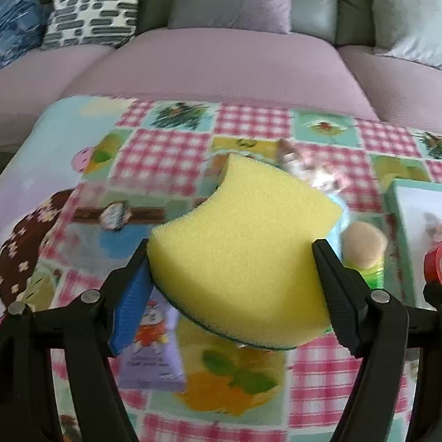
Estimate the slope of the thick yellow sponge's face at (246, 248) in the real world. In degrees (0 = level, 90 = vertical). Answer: 11 degrees
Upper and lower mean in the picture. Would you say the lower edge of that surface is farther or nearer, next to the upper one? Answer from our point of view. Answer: Nearer
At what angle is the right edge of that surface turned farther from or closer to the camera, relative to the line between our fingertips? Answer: Farther by 11 degrees
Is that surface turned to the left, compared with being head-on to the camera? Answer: No
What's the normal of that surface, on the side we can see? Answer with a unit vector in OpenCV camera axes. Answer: x=0.17, y=-0.59, z=-0.79
